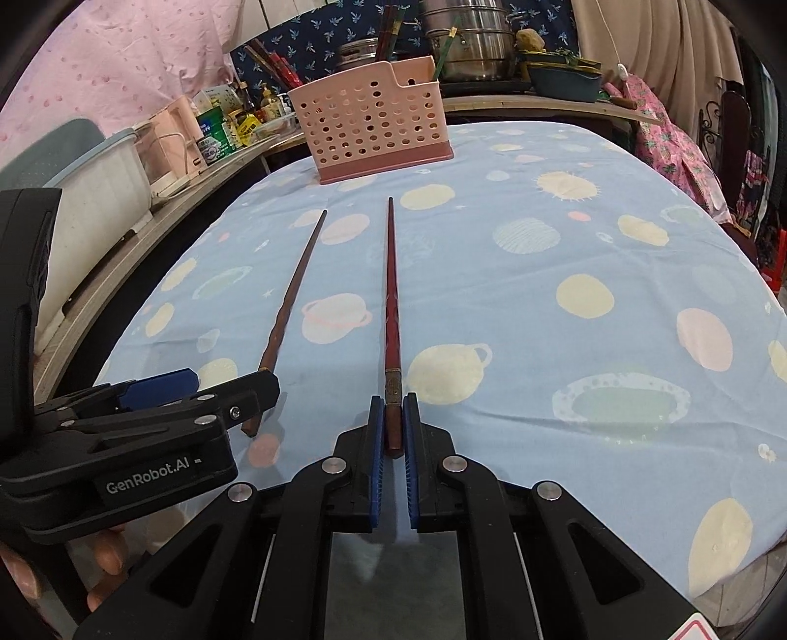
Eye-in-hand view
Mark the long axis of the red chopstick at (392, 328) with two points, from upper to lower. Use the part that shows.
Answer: (390, 198) and (393, 458)
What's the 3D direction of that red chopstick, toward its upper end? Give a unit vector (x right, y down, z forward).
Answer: [-0.01, -0.69, 0.72]
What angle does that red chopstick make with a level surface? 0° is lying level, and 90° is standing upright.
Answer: 2°
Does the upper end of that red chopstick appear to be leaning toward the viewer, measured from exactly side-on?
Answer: no
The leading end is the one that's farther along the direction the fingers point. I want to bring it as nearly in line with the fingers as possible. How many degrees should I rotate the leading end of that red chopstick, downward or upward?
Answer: turn it downward by 31°
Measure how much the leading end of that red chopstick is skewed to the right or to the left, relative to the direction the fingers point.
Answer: to the left by 1°
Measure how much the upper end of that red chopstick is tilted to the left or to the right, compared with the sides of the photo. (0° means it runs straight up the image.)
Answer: to the left by 1°
